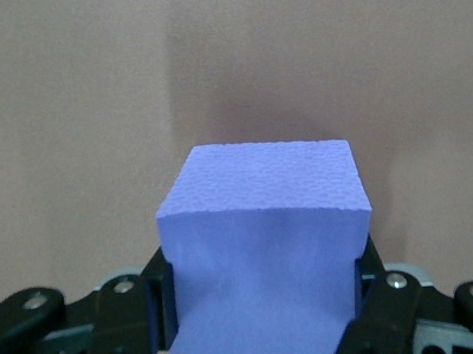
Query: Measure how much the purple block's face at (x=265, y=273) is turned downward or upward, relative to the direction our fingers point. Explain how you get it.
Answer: Normal (right, down, forward): [-0.13, 0.35, -0.93]
Fingers: [0.12, -0.33, 0.94]
Result: 1 degree downward
